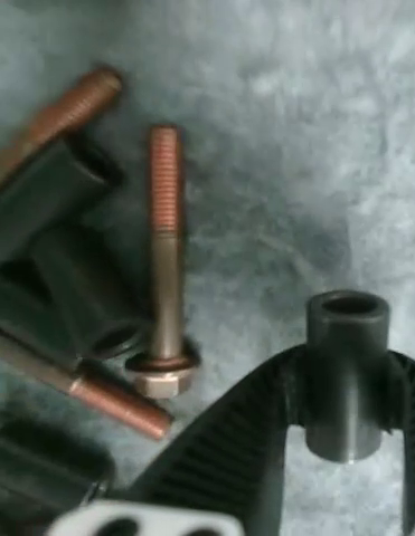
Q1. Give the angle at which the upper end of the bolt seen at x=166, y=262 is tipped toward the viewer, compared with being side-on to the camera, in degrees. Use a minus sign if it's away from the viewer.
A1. 10

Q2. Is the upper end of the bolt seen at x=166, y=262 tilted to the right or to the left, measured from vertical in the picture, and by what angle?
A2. Left by 1 deg.

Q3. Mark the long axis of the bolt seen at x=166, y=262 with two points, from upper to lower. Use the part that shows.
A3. x=164, y=125 and x=167, y=397

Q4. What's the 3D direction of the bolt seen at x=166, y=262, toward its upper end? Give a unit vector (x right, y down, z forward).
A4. (0.00, -0.99, -0.17)

